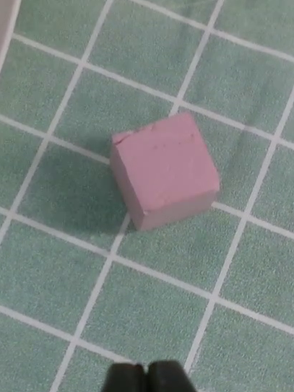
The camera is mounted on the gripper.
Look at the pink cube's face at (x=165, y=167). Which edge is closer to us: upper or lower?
The lower edge
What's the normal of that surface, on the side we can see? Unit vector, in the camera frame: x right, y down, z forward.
[0.07, -0.29, -0.95]
